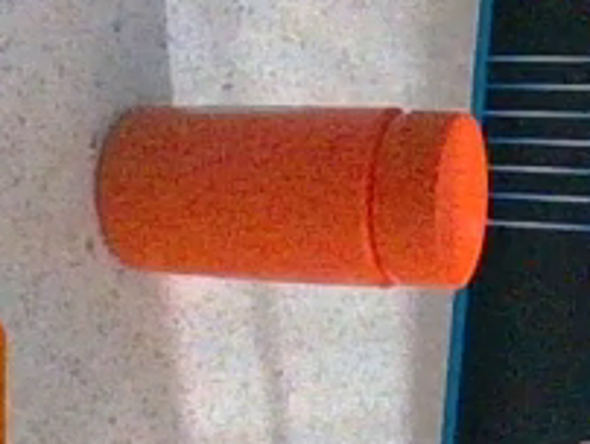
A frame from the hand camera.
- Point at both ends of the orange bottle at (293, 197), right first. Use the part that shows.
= (486, 199) and (97, 196)
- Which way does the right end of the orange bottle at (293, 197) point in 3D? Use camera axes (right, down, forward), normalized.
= [0.91, 0.01, -0.42]
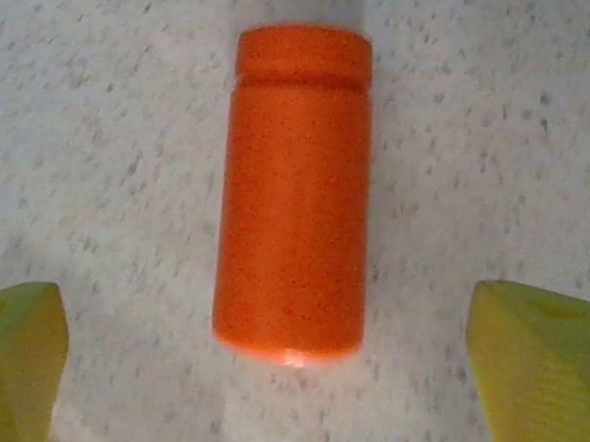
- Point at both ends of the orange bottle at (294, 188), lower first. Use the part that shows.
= (279, 364) and (308, 25)
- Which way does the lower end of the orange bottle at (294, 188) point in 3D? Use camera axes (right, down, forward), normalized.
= [-0.09, 0.99, 0.06]
